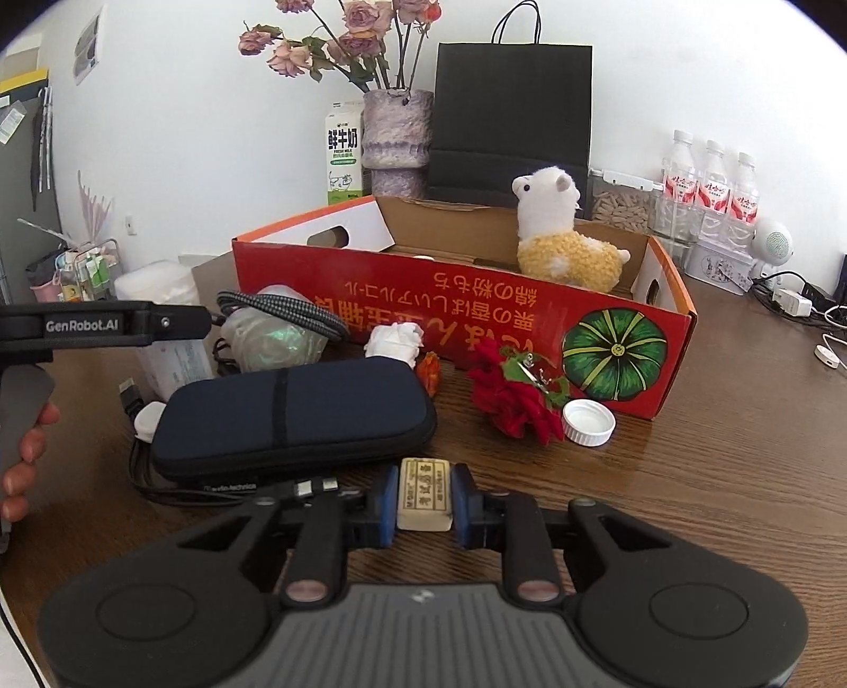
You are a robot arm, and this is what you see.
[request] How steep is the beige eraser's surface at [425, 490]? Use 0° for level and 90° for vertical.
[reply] 7 deg
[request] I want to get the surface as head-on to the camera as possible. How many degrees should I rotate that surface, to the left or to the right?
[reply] Turn it 1 deg left
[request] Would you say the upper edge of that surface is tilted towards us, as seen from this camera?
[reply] Nope
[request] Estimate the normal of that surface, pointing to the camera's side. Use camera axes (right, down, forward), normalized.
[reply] [0.01, -0.80, -0.60]
